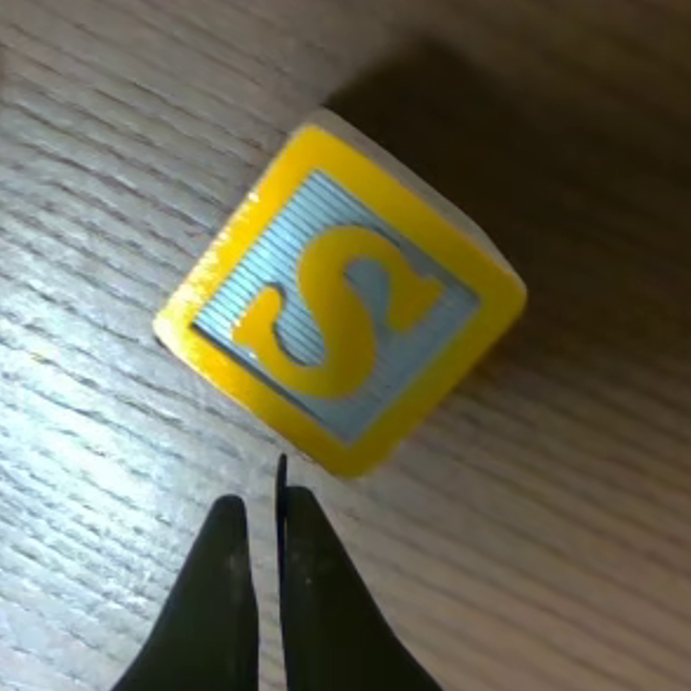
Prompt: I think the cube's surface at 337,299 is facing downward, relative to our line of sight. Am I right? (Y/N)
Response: Y

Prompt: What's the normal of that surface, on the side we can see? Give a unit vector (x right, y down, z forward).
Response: (0.00, 0.32, -0.95)

